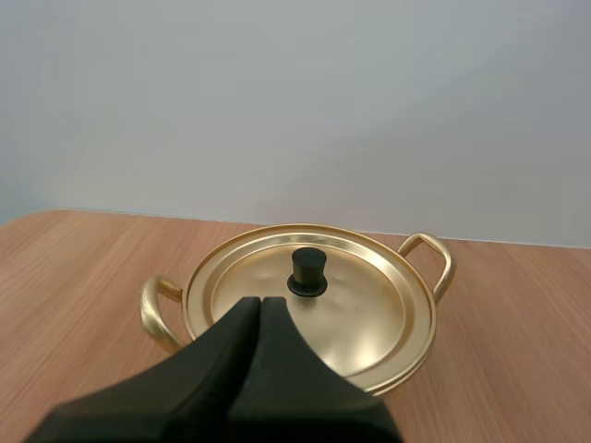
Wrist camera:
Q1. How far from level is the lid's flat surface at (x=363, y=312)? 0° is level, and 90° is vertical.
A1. 4 deg

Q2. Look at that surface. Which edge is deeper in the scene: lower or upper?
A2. upper

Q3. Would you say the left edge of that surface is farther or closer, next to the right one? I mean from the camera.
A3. closer

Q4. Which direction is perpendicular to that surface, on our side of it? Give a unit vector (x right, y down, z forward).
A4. [0.10, -0.88, -0.46]

